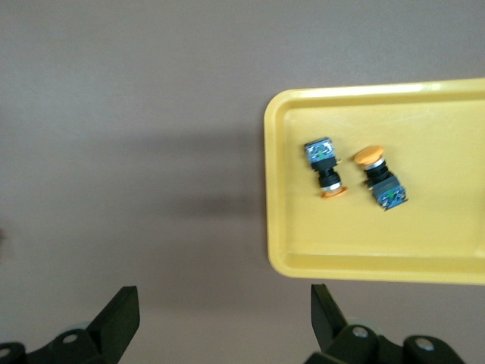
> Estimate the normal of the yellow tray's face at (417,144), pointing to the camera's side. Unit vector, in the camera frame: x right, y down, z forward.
(-0.16, 0.25, -0.96)
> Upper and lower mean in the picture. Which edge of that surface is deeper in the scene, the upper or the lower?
lower
